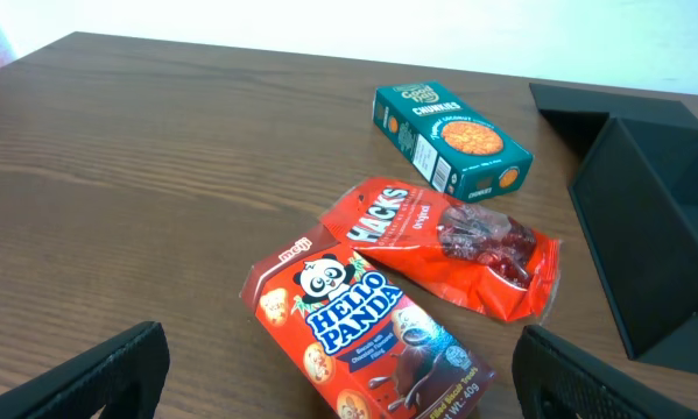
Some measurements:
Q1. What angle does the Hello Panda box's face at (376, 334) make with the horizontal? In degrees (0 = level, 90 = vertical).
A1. 1°

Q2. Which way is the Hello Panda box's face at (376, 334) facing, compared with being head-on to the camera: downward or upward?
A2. up

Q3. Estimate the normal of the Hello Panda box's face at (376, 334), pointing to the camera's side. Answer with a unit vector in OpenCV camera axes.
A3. [0.04, -0.71, -0.70]

